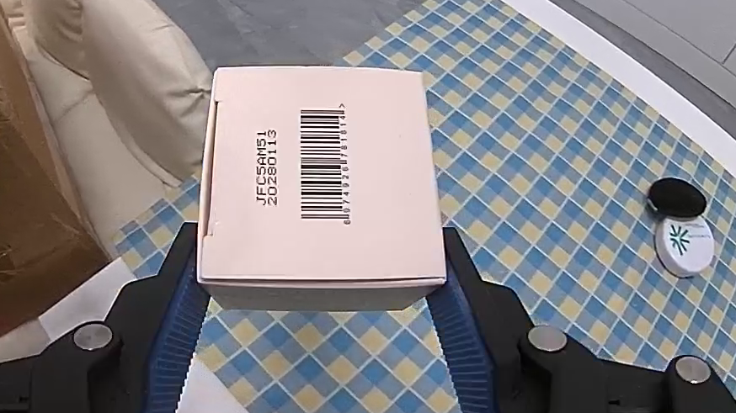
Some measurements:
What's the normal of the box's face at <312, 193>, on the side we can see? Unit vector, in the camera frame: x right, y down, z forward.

[0.12, -0.31, -0.94]

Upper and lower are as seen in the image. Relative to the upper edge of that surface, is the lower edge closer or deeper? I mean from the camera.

Closer.

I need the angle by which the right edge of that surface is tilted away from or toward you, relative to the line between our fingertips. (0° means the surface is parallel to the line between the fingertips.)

Away by 1°.

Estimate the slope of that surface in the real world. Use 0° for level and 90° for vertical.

8°.

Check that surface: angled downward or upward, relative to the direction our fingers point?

Up.

